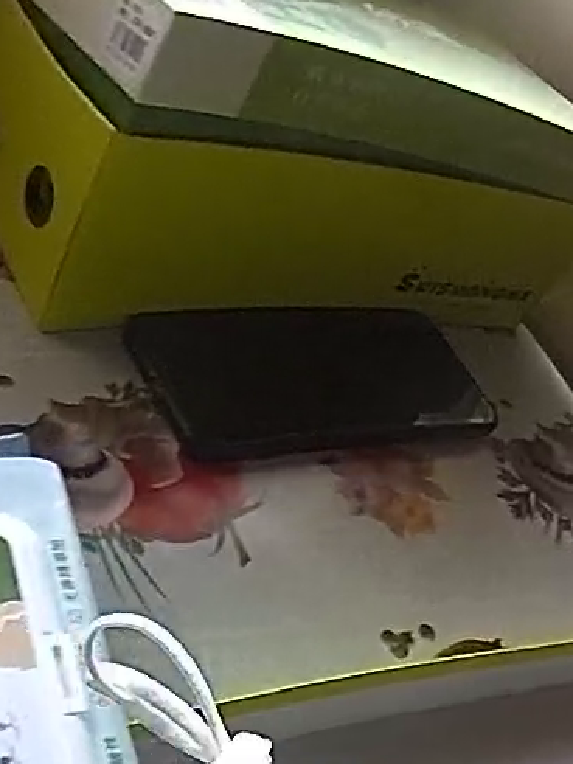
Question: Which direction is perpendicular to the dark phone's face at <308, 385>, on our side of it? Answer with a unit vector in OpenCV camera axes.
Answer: [0.42, -0.65, -0.63]

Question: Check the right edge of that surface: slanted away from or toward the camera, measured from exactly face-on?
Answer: away from the camera

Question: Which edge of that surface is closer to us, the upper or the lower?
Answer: the lower edge

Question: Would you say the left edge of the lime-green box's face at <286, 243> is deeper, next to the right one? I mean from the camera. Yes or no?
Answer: no

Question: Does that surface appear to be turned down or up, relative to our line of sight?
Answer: down

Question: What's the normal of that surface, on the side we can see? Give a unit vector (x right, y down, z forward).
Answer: [0.41, 0.75, -0.51]

